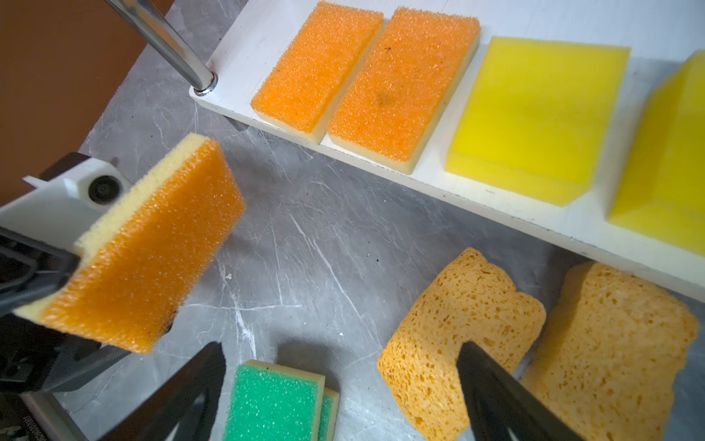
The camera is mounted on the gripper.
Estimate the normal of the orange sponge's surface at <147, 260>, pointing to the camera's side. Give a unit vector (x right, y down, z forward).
[0.94, 0.26, -0.22]
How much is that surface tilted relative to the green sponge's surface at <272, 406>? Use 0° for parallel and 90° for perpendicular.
85 deg.
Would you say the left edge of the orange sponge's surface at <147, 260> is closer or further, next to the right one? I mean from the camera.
Closer.
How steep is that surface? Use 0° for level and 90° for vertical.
84 deg.
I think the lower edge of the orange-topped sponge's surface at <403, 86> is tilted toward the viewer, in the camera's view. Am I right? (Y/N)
Y
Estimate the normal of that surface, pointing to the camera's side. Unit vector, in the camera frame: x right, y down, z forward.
[-0.25, -0.29, -0.92]
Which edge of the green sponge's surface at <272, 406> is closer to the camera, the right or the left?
The right edge.
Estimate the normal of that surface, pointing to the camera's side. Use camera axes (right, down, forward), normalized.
[-0.22, -0.31, -0.93]
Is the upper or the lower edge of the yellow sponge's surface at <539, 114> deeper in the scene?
The upper edge.
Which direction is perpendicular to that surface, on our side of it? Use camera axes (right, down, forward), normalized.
[-0.24, -0.28, -0.93]
